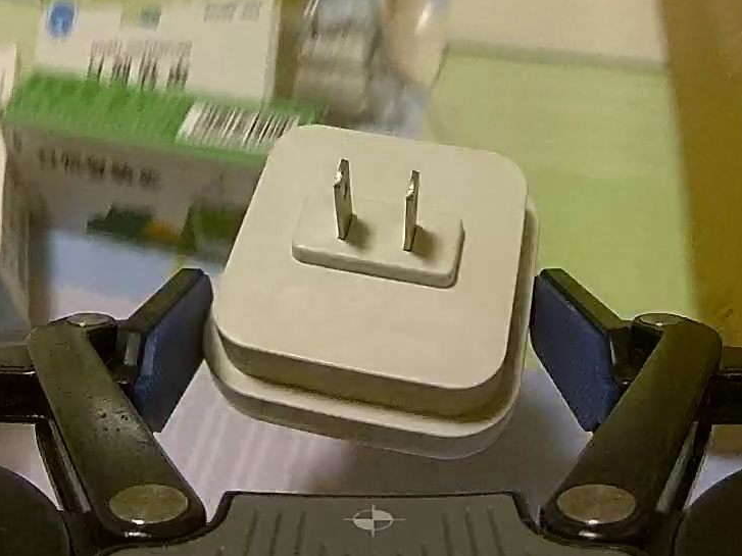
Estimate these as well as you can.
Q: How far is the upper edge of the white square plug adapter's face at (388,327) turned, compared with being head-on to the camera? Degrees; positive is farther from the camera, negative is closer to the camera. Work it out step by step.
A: Normal (right, down, forward): [-0.04, -0.58, -0.81]
Result: 32
